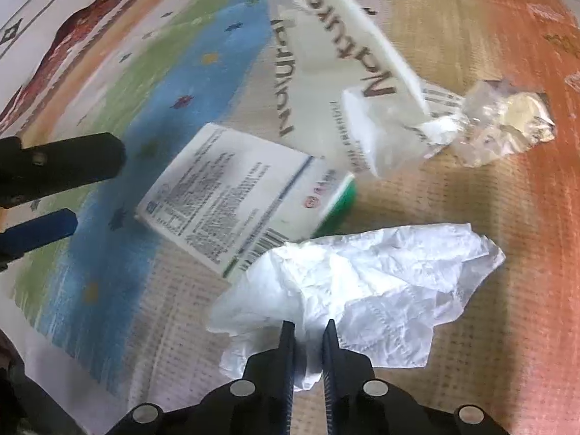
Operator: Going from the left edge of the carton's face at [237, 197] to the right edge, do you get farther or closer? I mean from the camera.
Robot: closer
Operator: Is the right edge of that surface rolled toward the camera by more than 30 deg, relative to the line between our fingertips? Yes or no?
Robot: no
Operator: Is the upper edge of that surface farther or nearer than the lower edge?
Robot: farther
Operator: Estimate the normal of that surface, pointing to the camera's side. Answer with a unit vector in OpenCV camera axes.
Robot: (-0.27, -0.46, -0.85)
